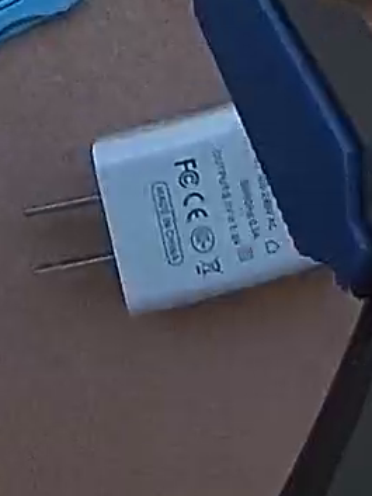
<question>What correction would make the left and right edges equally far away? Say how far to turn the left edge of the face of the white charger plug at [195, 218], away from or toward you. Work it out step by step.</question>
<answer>Normal (right, down, forward): [0.00, 0.25, -0.97]
Result: turn it away from me by 1 degree</answer>
